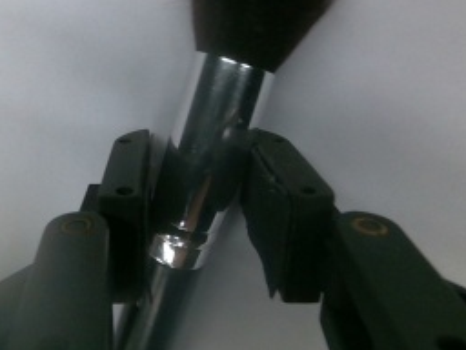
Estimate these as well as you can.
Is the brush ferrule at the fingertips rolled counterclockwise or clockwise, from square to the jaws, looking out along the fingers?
Clockwise.
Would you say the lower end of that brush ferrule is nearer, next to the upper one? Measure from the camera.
No.
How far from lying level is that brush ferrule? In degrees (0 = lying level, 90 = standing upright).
6°.
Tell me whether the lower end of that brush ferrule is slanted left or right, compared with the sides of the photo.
Left.
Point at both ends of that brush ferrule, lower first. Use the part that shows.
171,266 and 235,61
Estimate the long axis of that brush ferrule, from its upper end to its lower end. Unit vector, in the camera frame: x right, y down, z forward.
x=-0.30, y=0.90, z=0.31
